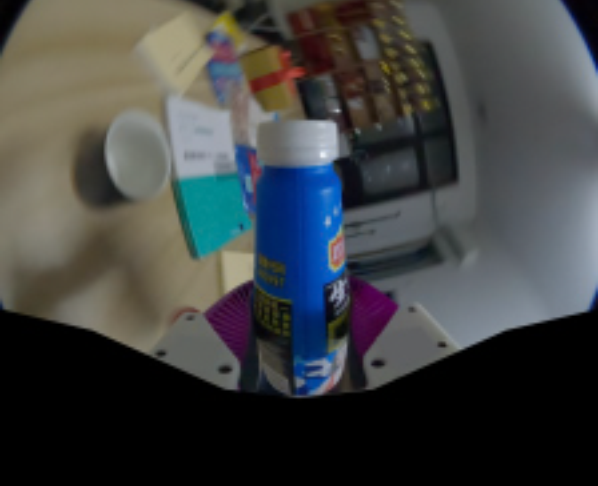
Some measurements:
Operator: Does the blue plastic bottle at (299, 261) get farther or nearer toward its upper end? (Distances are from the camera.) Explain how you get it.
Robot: Ends: upper (291, 122); lower (307, 394)
Axis, lower to upper (right, down, forward): [-0.05, -0.96, -0.28]
Result: Nearer.
